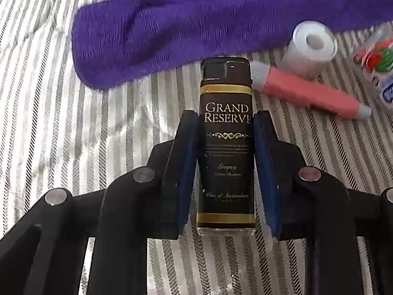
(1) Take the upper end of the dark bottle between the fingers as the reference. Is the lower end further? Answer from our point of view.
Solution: No.
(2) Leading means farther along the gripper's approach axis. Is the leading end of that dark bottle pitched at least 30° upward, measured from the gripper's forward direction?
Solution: Yes.
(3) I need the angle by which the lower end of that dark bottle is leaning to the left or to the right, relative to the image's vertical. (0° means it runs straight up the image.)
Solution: 0°.
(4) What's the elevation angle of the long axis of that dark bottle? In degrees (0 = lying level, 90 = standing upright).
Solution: 2°.
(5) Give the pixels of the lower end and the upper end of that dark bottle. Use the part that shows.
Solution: (226,230) and (225,56)
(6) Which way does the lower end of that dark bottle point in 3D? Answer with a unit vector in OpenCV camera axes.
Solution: x=-0.03, y=0.98, z=-0.21
